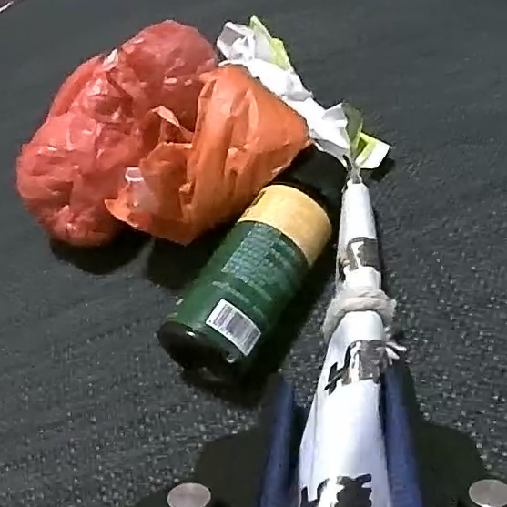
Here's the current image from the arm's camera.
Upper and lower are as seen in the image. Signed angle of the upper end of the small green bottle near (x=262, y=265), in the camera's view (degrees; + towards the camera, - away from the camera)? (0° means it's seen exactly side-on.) -31
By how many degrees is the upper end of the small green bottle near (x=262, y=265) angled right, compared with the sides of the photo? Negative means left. 33
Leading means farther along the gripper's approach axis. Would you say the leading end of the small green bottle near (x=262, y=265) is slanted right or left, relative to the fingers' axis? Right
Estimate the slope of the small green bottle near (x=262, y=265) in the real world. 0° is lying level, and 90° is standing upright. 0°
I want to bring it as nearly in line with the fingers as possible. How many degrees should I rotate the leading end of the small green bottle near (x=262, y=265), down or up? Turn it down by 37°
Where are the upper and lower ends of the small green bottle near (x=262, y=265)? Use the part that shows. (x=334, y=157) and (x=193, y=375)
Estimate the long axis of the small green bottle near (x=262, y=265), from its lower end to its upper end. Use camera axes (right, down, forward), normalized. [0.49, -0.72, 0.49]
